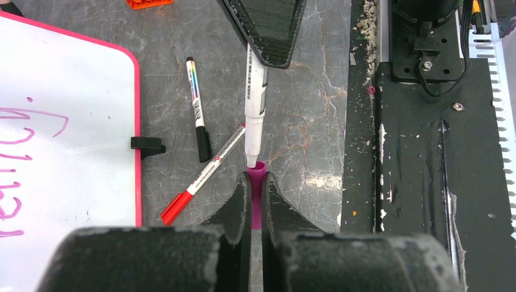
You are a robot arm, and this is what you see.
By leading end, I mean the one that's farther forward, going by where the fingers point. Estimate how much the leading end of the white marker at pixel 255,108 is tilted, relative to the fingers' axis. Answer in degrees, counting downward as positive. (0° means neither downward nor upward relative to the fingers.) -68
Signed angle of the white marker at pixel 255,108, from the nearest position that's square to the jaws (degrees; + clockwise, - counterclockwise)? 4
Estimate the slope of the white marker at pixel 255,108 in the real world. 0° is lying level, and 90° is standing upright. 45 degrees
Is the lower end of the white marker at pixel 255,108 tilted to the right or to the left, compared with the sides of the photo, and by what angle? 3 degrees left
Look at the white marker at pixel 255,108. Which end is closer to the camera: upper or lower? upper
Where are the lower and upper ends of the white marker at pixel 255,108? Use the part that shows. 252,167 and 258,44
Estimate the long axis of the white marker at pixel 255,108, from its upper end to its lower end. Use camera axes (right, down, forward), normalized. (-0.05, 0.88, 0.47)
